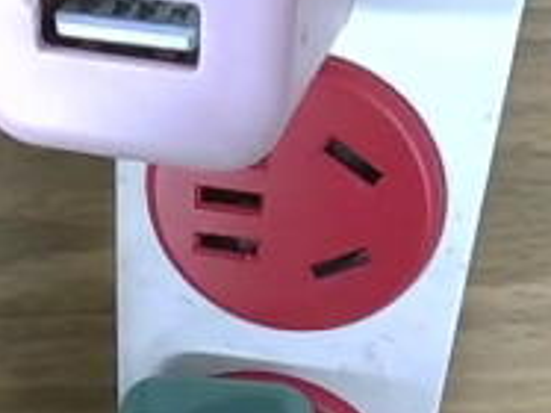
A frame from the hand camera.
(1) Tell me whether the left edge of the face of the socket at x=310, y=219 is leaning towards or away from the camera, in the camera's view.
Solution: Away from the camera
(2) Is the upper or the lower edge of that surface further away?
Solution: The lower edge
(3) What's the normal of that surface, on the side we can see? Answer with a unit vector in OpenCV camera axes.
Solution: x=-0.16, y=0.38, z=-0.91
